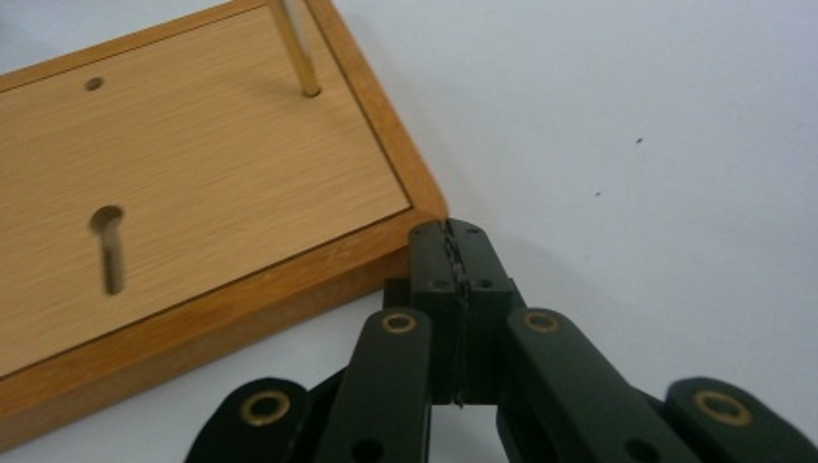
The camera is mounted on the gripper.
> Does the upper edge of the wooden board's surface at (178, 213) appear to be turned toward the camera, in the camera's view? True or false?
False
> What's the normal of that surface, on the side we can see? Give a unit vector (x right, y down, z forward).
[-0.03, -0.43, -0.90]
